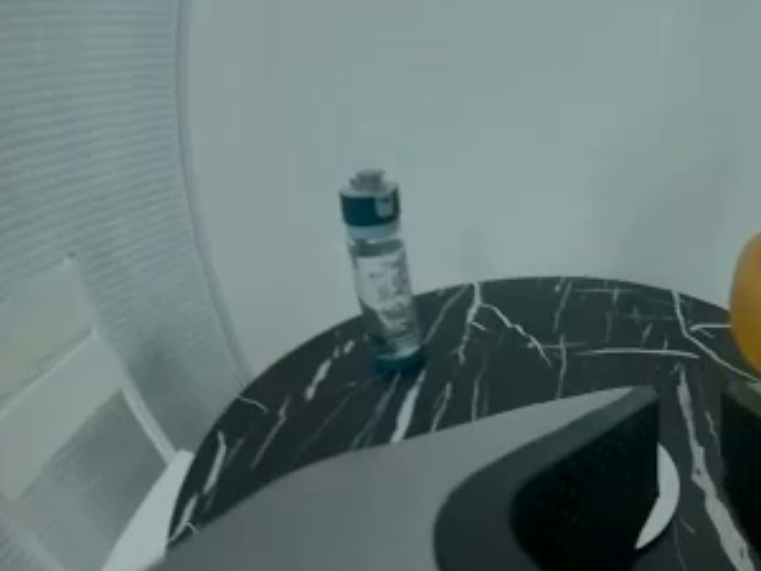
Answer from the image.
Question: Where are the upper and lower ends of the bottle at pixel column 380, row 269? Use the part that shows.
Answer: column 366, row 168 and column 404, row 368

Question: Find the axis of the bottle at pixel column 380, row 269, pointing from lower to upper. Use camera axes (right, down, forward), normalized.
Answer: x=-0.18, y=-0.88, z=-0.45

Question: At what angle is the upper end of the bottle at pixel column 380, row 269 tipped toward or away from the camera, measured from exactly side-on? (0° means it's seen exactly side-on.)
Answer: 26° toward

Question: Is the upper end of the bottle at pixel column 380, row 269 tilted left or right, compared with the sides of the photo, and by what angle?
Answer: 11° left

